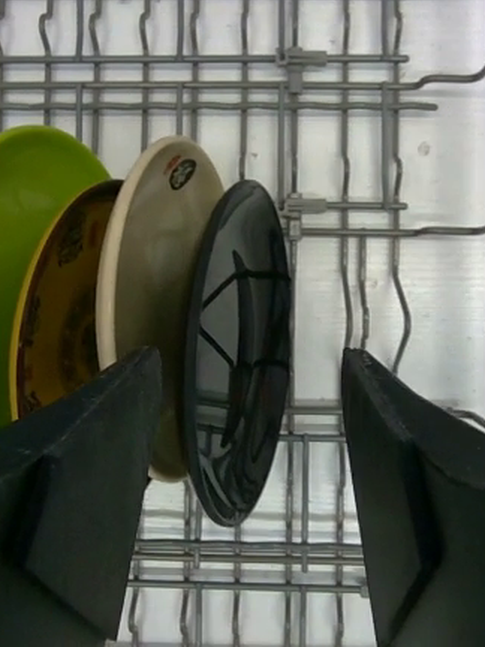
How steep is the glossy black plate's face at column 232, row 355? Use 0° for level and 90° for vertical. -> 74 degrees
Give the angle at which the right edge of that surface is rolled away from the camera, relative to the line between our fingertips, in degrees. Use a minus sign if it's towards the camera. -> 74
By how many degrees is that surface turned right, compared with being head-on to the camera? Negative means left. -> 70
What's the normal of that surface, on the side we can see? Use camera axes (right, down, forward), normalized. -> [0.94, 0.04, -0.33]
